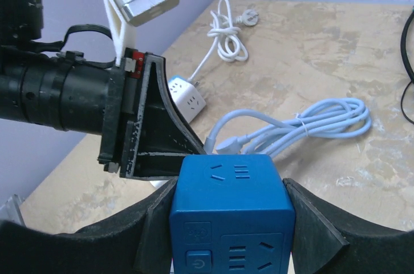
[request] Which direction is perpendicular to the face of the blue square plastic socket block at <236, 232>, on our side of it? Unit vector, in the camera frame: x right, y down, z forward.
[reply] [-0.01, 0.19, -0.98]
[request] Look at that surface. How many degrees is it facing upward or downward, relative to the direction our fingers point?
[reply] Up by 35 degrees.
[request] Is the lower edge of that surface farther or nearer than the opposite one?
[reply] Farther.
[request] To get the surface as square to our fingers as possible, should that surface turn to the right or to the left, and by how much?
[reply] Turn it left by 7 degrees.
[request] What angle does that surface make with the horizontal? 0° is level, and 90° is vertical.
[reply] 53 degrees.
